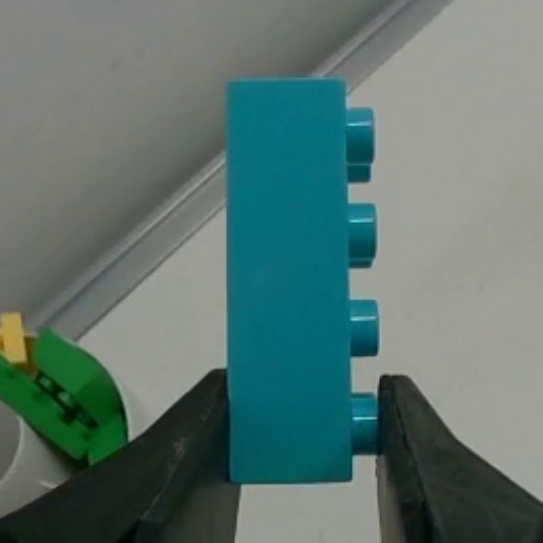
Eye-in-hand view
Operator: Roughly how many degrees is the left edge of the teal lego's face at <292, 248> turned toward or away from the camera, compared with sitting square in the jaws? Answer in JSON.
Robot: {"direction": "toward", "degrees": 1}
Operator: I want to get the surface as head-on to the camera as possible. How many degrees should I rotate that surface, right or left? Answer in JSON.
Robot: {"turn": "right", "degrees": 3}
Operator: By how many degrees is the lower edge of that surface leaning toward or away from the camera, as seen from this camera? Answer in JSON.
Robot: {"direction": "toward", "degrees": 10}
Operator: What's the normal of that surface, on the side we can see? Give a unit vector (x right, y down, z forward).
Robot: x=-0.08, y=-0.14, z=-0.99
